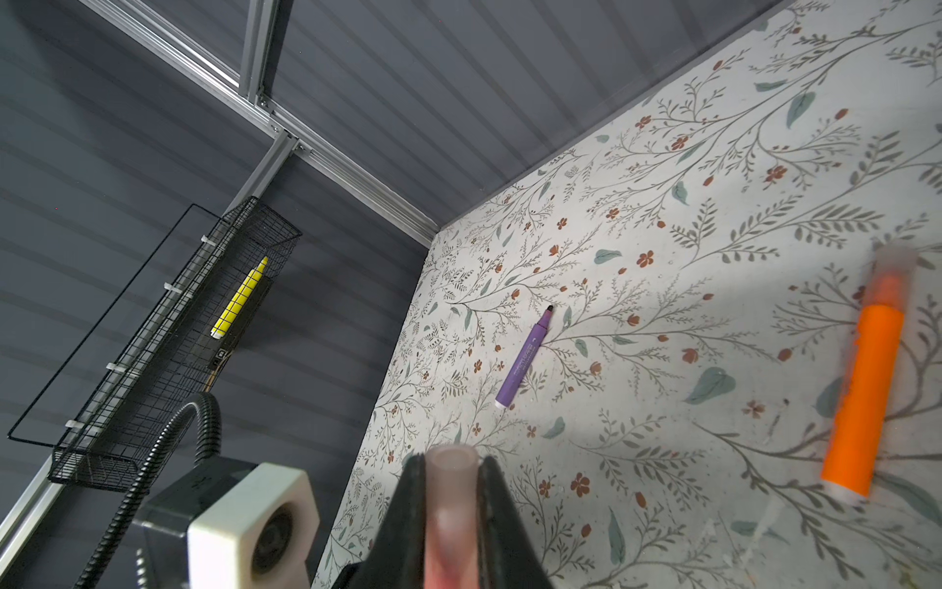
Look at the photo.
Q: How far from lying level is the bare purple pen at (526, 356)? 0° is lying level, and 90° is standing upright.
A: 1°
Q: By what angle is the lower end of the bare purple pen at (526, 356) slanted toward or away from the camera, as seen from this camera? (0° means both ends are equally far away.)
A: 1° toward
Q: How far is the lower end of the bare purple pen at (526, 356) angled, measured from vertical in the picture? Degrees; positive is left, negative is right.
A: 28
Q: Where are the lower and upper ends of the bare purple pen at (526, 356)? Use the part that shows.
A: (499, 407) and (552, 306)
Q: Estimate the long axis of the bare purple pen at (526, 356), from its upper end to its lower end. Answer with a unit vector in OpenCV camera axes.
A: (-0.50, 0.86, -0.08)
